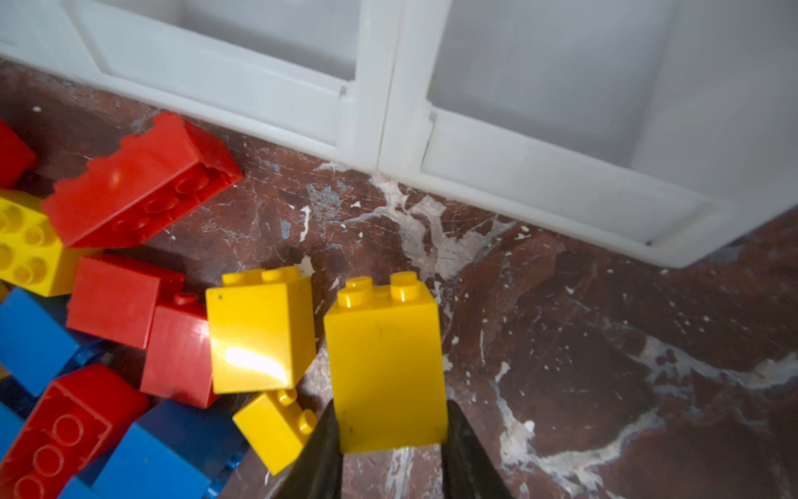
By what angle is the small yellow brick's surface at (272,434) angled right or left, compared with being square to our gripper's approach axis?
left by 2 deg
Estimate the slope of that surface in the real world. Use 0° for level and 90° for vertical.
1 deg
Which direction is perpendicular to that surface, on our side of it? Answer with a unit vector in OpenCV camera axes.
[0.01, 0.04, -1.00]
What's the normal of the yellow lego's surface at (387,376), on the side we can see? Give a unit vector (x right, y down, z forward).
[0.01, 0.09, -1.00]
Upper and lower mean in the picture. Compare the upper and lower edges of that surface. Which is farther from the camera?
lower
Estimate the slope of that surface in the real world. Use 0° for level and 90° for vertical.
3 deg
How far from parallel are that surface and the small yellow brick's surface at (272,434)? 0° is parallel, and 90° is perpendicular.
3 deg
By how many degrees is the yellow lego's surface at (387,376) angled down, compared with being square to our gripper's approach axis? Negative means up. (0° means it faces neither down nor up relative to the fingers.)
-21
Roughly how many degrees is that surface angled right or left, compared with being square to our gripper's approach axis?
left by 2 deg
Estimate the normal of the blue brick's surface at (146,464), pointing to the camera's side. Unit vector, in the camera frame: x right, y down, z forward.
[0.01, 0.03, -1.00]
